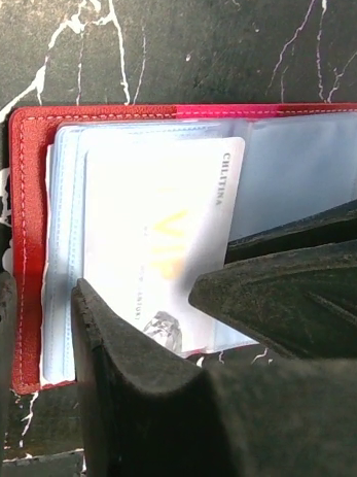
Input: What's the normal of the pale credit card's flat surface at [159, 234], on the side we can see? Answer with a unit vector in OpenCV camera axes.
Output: x=0.52, y=0.33, z=-0.79
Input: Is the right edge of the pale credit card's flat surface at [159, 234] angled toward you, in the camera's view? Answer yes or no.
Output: no
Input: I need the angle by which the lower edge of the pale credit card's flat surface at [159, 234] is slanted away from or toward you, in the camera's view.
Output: away by 21 degrees
